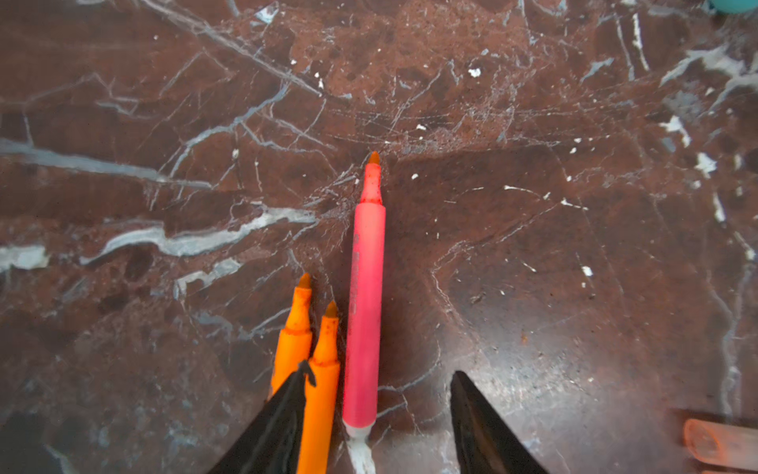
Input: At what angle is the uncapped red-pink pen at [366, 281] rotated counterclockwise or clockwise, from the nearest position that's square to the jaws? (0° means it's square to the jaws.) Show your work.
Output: Ends: upper [373, 152]; lower [358, 432]
Axis, lower to upper (right, down, forward): x=0.05, y=-0.99, z=0.11
Fingers: x=-0.02, y=-0.45, z=0.89
Result: Clockwise by 4 degrees
